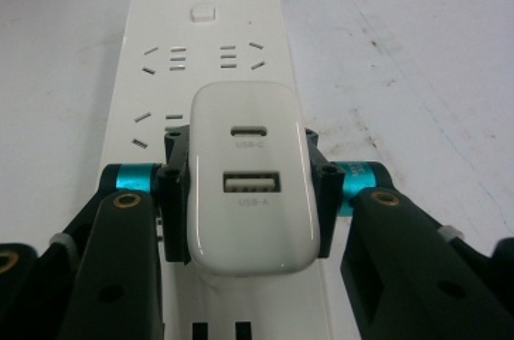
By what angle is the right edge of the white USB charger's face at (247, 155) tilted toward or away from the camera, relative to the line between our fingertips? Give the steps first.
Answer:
Normal (right, down, forward): (0.09, -0.42, -0.91)
Line between the fingertips: (0.99, 0.01, 0.15)
Result: Toward the camera by 3°
